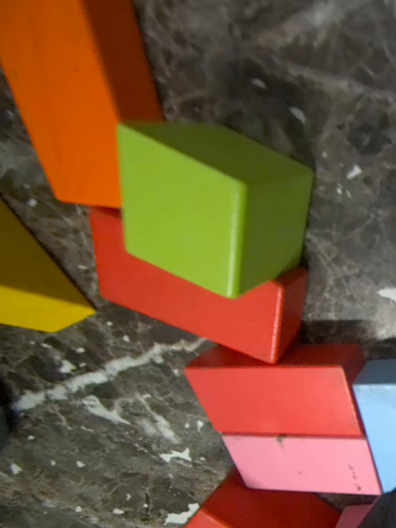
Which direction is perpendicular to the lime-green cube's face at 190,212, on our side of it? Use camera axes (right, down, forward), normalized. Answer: (-0.66, 0.34, -0.67)
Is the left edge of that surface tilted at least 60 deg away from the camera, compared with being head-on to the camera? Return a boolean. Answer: False
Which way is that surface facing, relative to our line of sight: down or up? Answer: Down.
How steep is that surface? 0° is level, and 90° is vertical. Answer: 1 deg.
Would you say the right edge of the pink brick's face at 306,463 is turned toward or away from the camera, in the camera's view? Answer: Toward the camera.
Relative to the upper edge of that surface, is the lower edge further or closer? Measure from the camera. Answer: Further.
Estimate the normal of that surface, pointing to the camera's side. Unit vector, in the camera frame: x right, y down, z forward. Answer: (-0.67, 0.34, -0.66)
